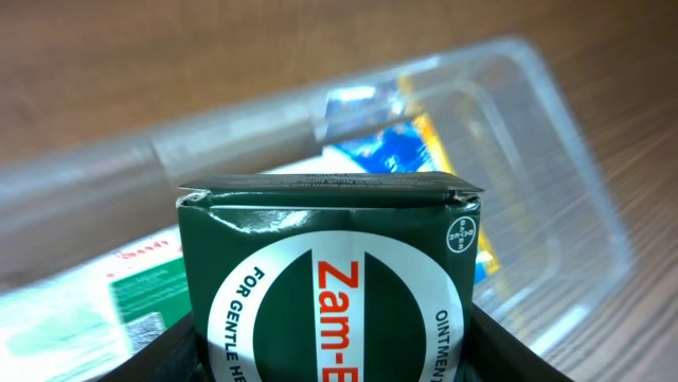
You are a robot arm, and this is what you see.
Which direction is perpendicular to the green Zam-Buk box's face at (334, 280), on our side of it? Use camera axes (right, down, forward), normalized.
(-0.01, 0.23, -0.97)
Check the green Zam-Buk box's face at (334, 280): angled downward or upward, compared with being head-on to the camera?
downward
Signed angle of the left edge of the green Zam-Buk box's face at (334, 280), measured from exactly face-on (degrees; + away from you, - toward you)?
1
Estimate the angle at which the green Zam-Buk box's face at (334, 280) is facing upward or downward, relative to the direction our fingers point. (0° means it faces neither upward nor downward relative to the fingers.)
13 deg upward
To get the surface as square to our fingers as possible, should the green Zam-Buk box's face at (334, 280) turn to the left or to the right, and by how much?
0 deg
